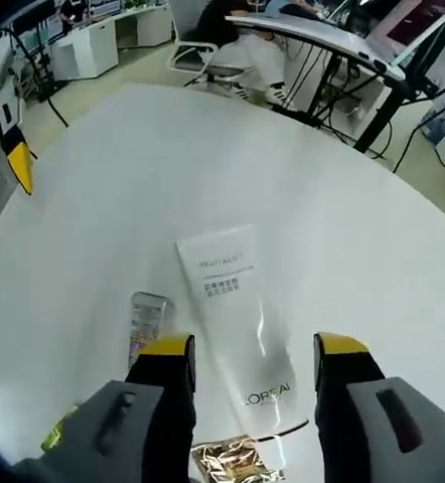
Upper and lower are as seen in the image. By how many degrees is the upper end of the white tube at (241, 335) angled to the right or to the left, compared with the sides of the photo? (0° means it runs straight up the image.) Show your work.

Ends: upper (210, 233); lower (279, 432)
Result: Left by 19 degrees

